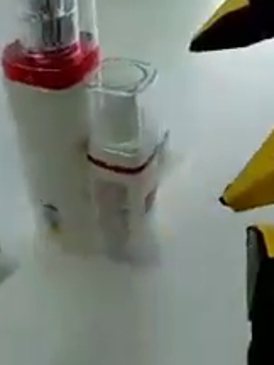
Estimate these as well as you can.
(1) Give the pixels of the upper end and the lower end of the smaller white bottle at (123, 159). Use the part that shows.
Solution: (120, 57) and (125, 260)
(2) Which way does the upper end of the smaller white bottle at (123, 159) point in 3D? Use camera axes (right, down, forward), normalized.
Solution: [0.00, -0.74, -0.67]
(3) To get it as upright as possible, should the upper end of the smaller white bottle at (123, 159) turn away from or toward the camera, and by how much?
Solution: Turn it 4 degrees toward the camera
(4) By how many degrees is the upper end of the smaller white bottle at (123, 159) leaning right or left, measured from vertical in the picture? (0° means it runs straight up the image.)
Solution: 2 degrees left
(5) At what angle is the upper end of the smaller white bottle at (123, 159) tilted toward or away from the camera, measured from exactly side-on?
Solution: 42 degrees toward
